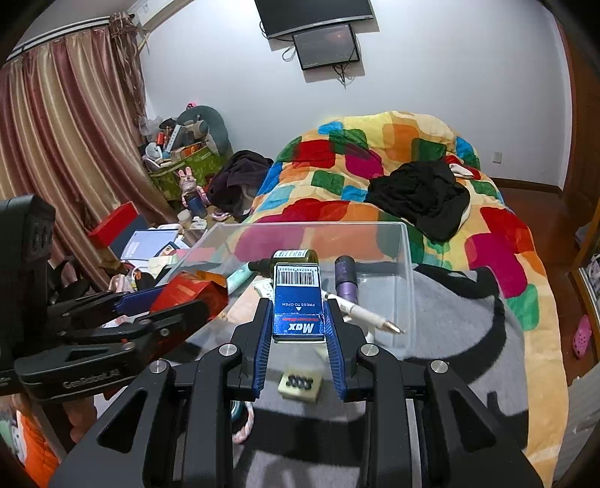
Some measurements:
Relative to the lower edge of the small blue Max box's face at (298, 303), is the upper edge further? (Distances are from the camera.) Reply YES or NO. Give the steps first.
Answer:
Normal (right, down, forward): [0.06, -0.74, -0.67]
Result: YES
